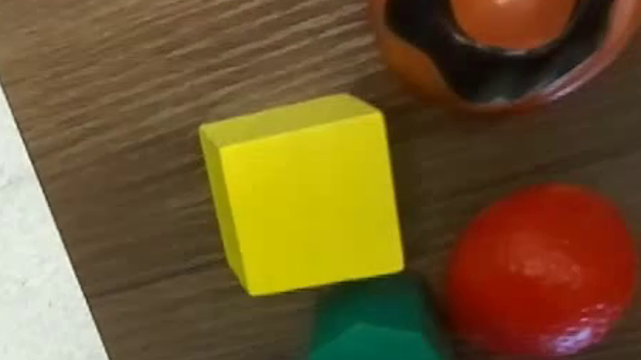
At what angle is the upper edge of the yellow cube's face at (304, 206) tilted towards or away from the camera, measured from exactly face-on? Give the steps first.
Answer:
Normal (right, down, forward): x=-0.04, y=0.30, z=-0.95
Result: 19° towards
